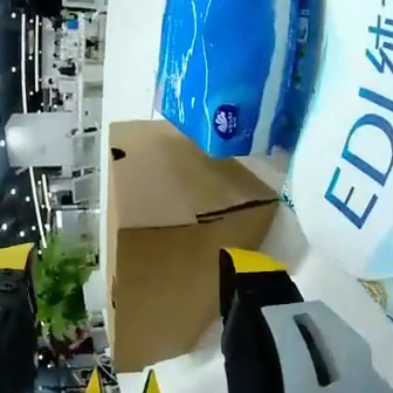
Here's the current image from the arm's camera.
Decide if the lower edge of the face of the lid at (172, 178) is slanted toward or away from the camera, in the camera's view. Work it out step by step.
Normal (right, down, forward): (0.19, -0.81, -0.56)
Result: Toward the camera
